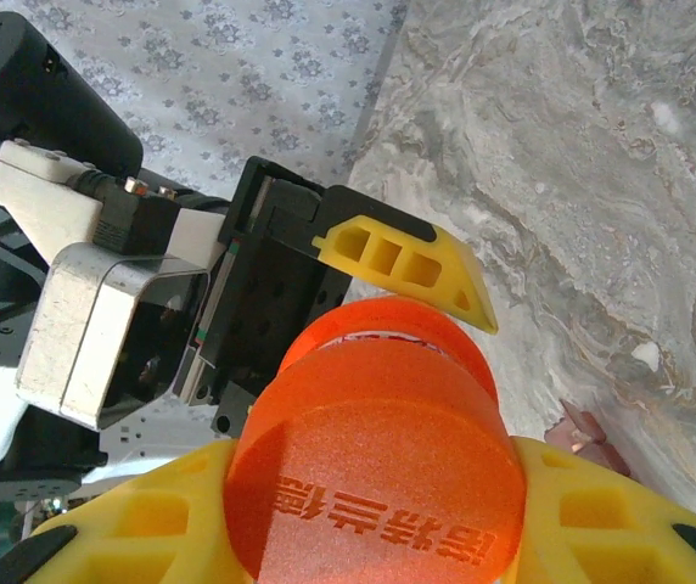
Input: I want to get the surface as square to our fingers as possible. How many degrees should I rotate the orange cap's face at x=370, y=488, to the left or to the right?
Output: Turn it right by 1°
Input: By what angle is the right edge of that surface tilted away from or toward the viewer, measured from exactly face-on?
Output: Toward by 1°
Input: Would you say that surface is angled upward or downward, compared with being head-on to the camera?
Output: Down
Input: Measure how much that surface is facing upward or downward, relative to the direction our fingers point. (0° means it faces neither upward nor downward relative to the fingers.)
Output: Up by 8°
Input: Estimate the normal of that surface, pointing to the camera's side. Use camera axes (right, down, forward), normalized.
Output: (-0.05, 0.29, -0.96)
